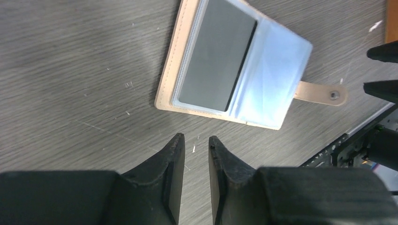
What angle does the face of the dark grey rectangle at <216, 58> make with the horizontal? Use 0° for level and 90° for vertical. 2°.
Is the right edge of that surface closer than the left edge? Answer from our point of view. No.
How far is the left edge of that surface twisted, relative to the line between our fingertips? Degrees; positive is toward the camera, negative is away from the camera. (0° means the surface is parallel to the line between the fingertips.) 28
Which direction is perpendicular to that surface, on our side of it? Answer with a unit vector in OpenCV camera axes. x=0.47, y=0.30, z=-0.83
